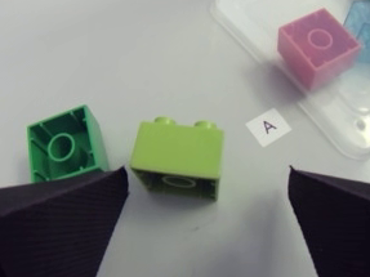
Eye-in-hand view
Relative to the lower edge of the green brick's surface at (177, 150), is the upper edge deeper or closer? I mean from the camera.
Deeper.
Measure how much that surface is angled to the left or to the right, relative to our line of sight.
6 degrees left.
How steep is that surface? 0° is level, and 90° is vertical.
3 degrees.
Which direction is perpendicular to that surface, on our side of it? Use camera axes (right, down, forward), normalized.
x=-0.08, y=-0.38, z=-0.92
